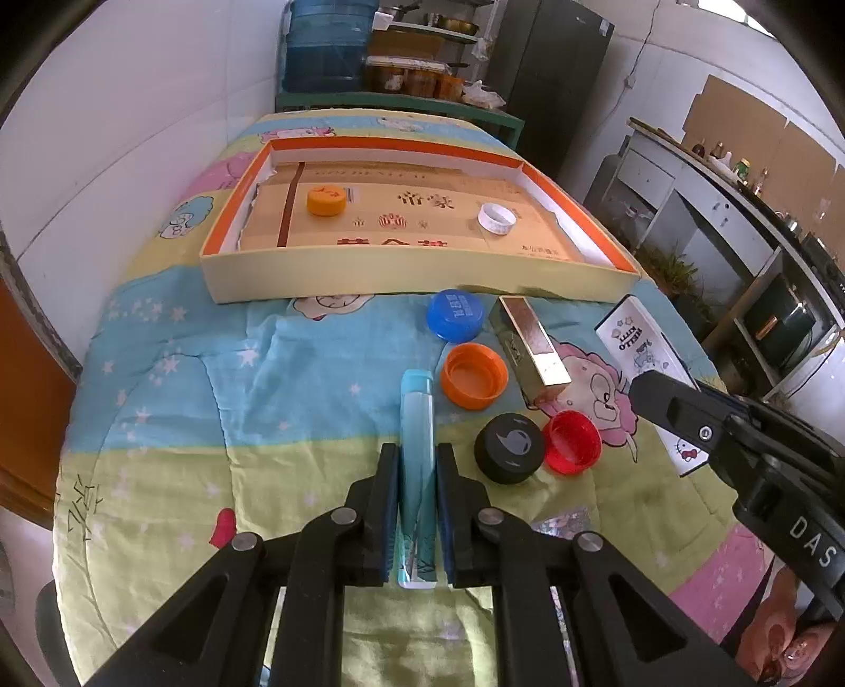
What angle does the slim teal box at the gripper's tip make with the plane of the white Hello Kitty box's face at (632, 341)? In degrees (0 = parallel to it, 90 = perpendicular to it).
22 degrees.
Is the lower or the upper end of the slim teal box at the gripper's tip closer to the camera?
Lower.
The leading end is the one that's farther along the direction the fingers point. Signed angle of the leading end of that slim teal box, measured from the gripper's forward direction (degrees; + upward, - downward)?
43
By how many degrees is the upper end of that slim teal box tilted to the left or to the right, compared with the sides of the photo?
0 degrees.
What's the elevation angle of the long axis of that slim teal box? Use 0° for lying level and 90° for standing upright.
4 degrees.
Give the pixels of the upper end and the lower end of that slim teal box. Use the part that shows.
(417, 369) and (419, 589)
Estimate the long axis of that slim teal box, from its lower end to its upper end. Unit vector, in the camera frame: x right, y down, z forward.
x=-0.02, y=-0.81, z=0.59
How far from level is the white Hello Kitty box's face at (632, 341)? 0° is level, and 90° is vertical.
77 degrees.
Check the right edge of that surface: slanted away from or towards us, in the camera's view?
Towards.
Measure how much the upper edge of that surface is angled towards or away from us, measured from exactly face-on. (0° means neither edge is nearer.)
3 degrees towards.
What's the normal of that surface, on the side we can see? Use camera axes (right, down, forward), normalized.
x=-0.82, y=0.07, z=-0.56
